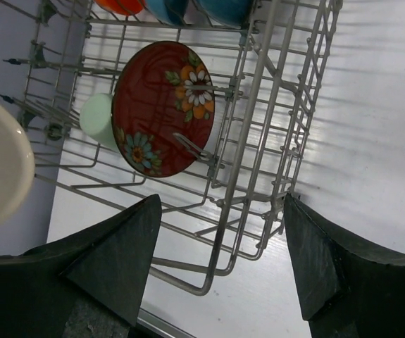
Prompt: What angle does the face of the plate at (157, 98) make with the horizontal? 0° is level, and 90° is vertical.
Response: 77°.

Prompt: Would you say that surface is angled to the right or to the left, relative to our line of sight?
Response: Right.

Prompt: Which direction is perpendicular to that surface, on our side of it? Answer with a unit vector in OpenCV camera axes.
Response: x=0.74, y=0.20, z=-0.64

